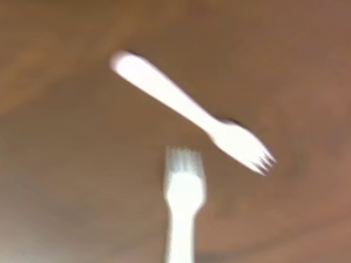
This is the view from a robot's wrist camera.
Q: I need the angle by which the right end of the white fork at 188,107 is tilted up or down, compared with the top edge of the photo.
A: 36° down
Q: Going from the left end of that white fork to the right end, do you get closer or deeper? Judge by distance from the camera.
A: Deeper
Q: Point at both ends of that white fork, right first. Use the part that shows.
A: 269,167 and 114,54
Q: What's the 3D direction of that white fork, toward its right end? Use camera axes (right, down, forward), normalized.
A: x=0.77, y=0.60, z=0.23
